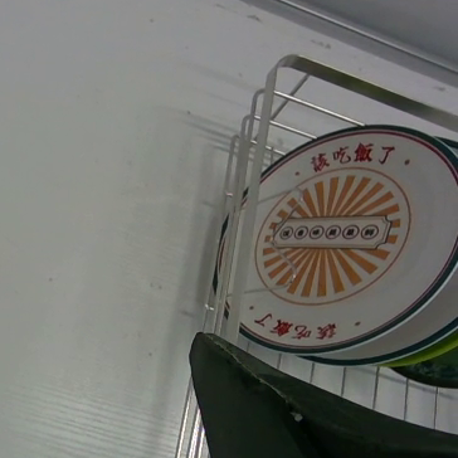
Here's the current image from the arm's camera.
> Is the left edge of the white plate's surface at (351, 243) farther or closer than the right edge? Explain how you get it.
Normal (right, down, forward): [-0.57, -0.47, -0.68]
Result: farther
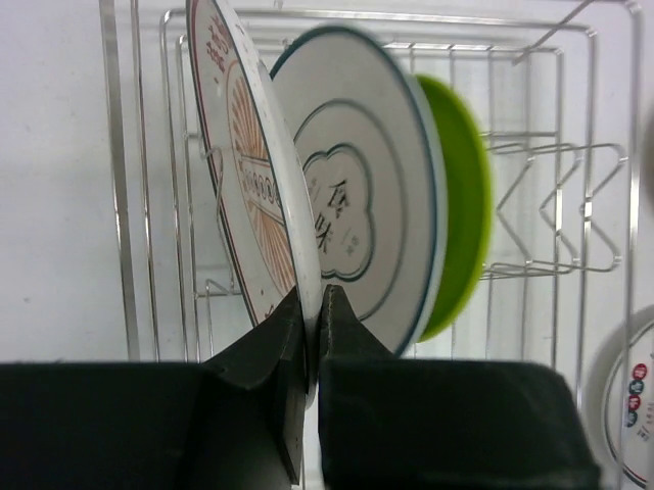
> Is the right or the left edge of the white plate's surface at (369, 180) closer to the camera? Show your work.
Normal (right, down, forward): [-0.74, 0.10, -0.66]
Result: right
